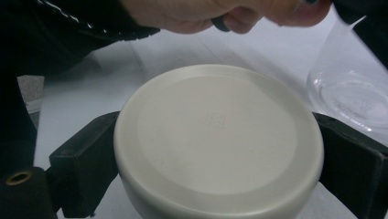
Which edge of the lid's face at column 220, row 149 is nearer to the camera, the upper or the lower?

lower

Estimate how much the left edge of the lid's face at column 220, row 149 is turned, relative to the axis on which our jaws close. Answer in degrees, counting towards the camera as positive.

-1

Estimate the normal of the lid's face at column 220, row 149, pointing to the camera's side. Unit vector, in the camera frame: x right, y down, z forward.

[0.00, -0.67, -0.74]

